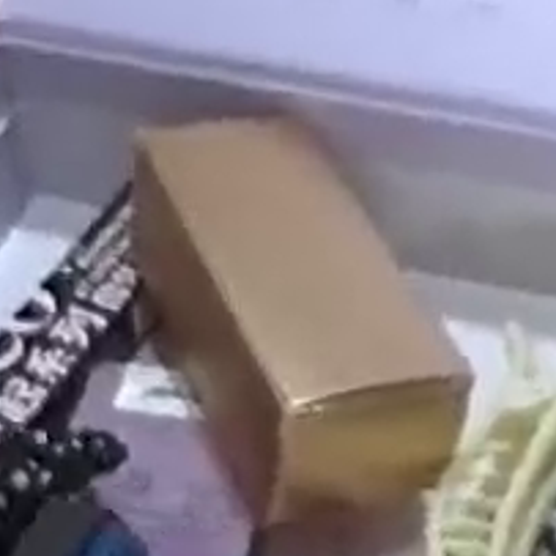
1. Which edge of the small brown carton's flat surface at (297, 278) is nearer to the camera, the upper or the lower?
Lower
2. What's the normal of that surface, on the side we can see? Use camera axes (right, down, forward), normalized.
x=0.07, y=-0.75, z=-0.65
